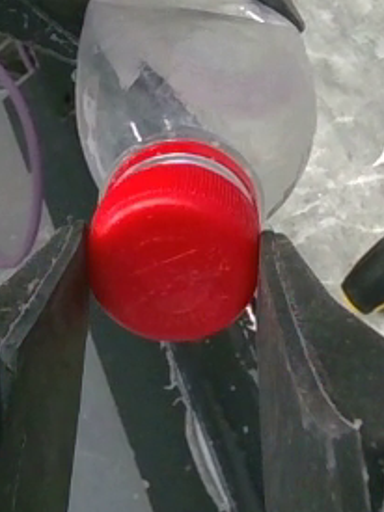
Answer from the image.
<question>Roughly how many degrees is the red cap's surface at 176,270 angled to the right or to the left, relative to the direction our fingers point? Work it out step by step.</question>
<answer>Normal (right, down, forward): (0.01, 0.46, -0.89)
Fingers: (0.01, -0.84, 0.54)
Result: 2° right</answer>
